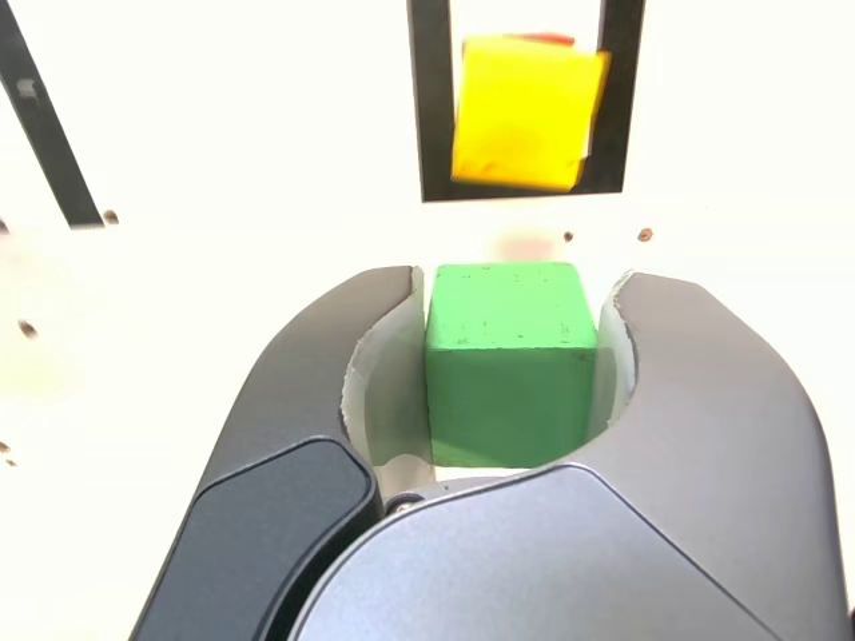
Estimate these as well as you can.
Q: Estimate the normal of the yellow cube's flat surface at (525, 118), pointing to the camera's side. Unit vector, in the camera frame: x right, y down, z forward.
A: (-0.05, 0.49, -0.87)
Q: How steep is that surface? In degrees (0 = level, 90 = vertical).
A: 2 degrees
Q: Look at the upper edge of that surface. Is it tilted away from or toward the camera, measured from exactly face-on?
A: toward
